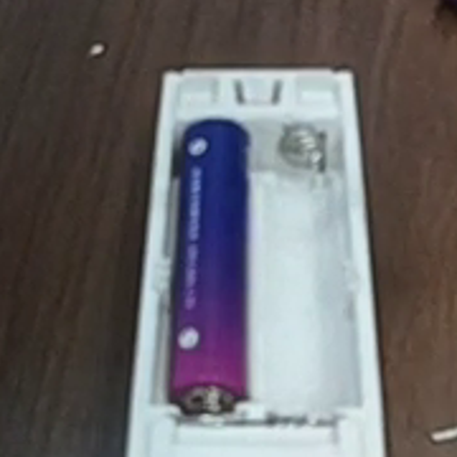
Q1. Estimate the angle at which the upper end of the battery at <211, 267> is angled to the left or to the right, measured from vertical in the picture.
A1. Right by 1°

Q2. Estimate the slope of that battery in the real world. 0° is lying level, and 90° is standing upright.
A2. 4°

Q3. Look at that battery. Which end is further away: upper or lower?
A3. Upper

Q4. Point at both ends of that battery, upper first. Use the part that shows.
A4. <215, 120> and <209, 415>

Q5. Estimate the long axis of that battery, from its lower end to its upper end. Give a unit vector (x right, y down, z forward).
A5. x=0.01, y=-0.78, z=0.62

